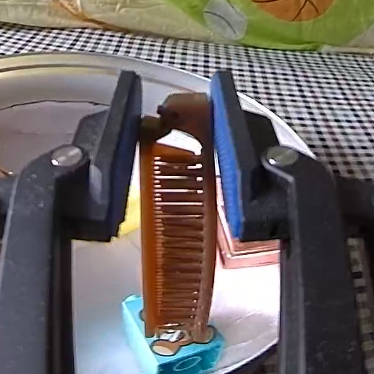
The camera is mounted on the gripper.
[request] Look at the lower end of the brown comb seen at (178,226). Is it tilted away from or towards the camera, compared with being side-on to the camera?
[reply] away
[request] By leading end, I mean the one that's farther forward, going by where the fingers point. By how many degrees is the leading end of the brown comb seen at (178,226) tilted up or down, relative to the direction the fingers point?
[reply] 54° up
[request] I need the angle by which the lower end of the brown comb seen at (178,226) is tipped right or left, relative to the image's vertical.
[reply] 0°
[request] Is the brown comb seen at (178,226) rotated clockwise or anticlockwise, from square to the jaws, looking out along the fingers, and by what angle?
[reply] 0°
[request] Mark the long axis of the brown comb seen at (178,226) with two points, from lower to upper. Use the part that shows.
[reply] (178,355) and (177,93)
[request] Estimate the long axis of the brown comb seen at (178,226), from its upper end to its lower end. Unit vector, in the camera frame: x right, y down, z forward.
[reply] [0.01, 0.99, 0.17]
